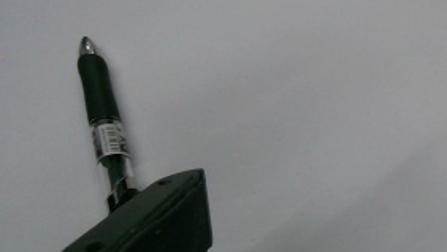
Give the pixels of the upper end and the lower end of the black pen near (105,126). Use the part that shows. (84,37) and (125,207)
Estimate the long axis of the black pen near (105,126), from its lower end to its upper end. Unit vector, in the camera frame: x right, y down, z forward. x=-0.29, y=-0.78, z=0.56
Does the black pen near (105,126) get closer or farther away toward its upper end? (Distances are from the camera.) farther away
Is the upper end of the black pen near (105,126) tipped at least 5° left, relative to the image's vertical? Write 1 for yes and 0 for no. 1
